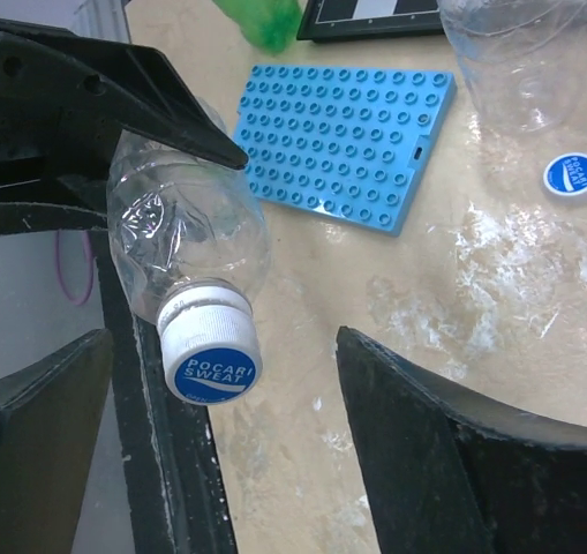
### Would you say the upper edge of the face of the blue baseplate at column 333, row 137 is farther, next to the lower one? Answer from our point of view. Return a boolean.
True

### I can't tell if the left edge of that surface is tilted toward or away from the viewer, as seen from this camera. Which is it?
Away from the viewer.

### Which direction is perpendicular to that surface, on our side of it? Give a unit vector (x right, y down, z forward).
(-0.45, -0.19, -0.88)

